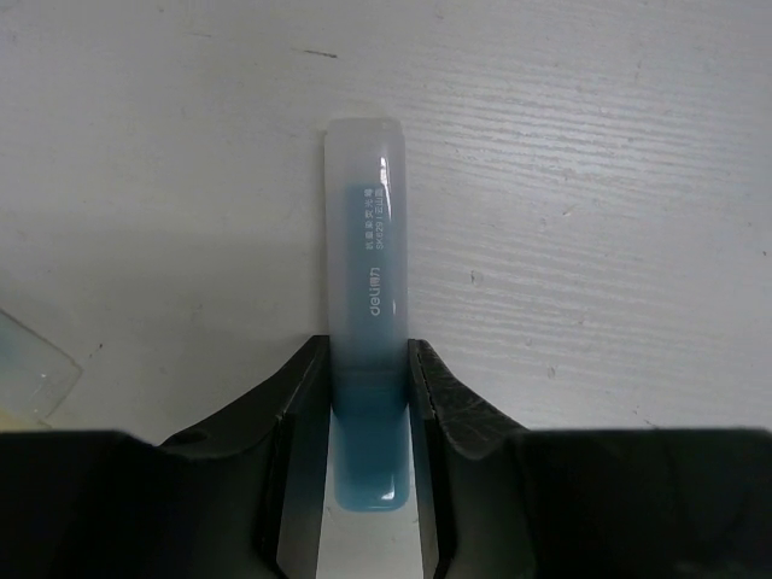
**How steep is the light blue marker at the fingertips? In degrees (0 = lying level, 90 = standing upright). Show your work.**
Ends: upper (363,118); lower (370,510)
Axis, lower to upper (right, down, forward): x=-0.02, y=-1.00, z=-0.04
Up: x=0.03, y=0.14, z=-0.99
Result: 6°

